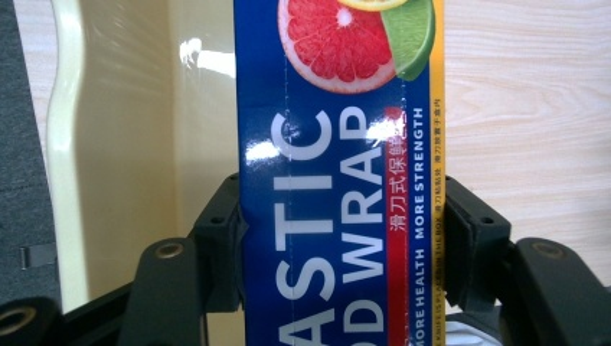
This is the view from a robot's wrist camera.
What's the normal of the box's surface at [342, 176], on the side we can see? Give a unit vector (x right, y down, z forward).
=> (0.02, 0.03, -1.00)
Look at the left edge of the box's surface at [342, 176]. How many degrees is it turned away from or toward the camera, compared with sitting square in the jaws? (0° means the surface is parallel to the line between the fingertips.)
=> 1° toward the camera
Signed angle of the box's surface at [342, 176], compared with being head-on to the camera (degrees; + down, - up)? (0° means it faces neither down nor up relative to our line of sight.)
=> 2
